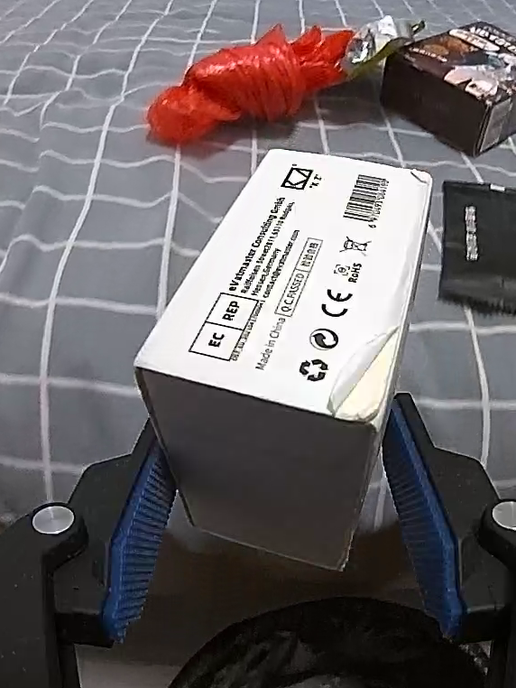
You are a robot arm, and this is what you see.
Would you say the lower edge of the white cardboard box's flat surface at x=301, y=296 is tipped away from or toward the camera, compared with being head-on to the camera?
toward

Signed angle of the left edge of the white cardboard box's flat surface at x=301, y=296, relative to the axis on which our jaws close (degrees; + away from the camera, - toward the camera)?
2

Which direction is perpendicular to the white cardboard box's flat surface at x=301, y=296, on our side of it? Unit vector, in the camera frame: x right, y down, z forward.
x=-0.05, y=-0.64, z=-0.76

